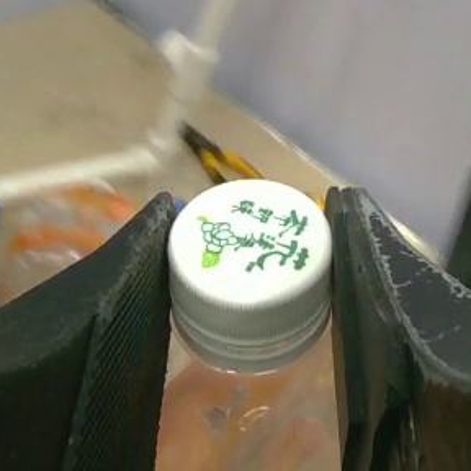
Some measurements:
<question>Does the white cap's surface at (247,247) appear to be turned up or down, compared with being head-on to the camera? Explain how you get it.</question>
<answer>Normal (right, down, forward): x=-0.07, y=-0.56, z=-0.82
Result: Up</answer>
